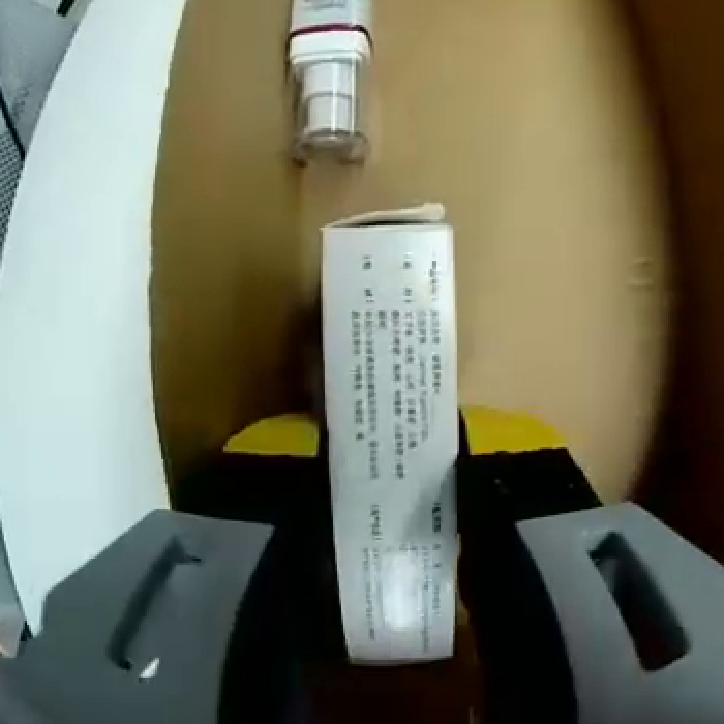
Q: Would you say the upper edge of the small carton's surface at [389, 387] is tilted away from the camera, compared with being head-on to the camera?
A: no
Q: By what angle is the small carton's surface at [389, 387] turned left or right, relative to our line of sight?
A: right by 3 degrees
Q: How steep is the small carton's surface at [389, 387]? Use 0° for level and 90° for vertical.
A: 8 degrees
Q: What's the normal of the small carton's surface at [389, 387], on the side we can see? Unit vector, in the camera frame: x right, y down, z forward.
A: (0.00, 0.17, -0.98)
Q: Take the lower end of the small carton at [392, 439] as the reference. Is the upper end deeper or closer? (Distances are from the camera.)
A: closer
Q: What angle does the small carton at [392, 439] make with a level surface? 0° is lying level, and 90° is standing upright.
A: 1 degree
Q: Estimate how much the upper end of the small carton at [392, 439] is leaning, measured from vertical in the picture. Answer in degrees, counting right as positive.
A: -1
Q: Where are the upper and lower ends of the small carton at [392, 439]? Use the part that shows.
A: [387, 206] and [398, 664]
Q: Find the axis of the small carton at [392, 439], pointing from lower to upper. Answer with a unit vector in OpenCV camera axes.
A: (-0.02, -0.99, -0.16)
